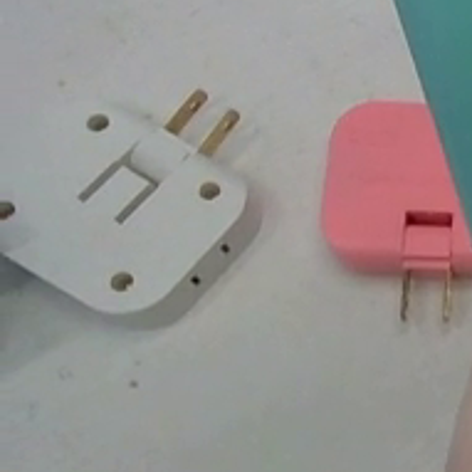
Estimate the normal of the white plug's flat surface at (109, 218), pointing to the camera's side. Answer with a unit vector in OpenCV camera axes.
[-0.26, -0.40, -0.88]
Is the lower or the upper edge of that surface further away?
Upper
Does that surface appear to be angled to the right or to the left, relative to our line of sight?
Left
